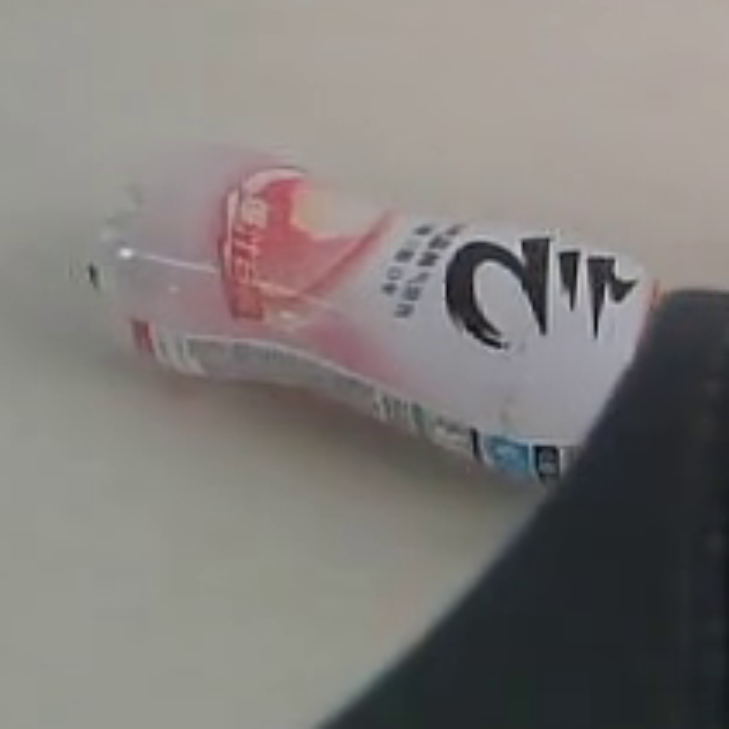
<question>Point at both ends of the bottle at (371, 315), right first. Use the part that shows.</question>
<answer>(627, 397) and (102, 231)</answer>
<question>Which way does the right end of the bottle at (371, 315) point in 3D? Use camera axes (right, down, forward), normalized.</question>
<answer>x=0.81, y=0.29, z=-0.51</answer>
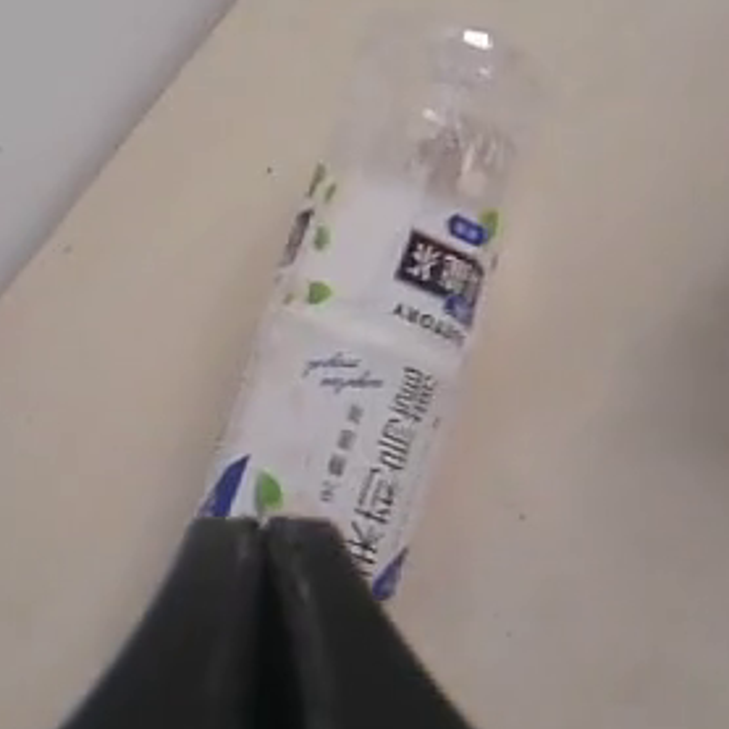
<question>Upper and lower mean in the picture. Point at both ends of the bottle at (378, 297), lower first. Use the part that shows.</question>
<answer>(296, 569) and (461, 24)</answer>
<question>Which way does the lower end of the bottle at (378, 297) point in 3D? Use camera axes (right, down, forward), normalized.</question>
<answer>x=-0.29, y=0.94, z=-0.17</answer>
